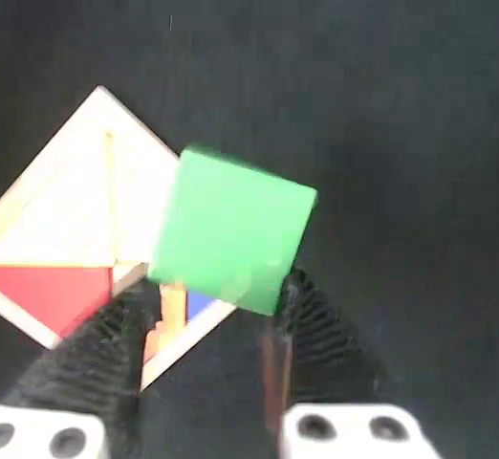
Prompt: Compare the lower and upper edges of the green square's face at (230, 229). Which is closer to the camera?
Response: Upper.

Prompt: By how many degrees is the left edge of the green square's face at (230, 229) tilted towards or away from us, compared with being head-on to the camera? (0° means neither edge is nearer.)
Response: 0°.

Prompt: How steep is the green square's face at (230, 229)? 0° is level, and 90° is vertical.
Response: 11°.

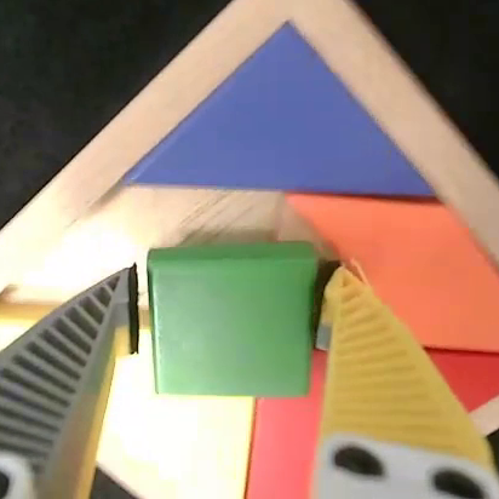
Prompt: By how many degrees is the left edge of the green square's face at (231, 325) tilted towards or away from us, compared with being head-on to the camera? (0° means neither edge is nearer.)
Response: 9° towards.

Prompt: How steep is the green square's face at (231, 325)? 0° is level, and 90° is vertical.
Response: 3°.

